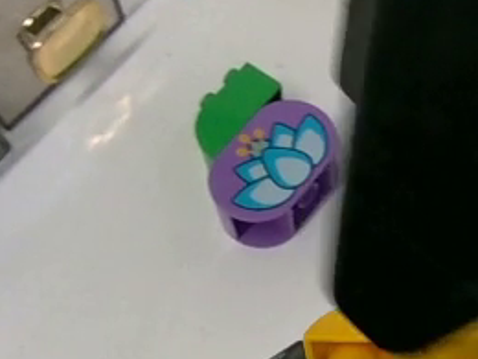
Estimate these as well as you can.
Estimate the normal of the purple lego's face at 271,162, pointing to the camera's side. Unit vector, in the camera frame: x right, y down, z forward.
(-0.10, -0.44, -0.89)
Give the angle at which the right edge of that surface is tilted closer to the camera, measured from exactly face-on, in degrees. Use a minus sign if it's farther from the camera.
4
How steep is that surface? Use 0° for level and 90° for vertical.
1°.
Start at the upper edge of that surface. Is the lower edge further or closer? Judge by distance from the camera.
Closer.
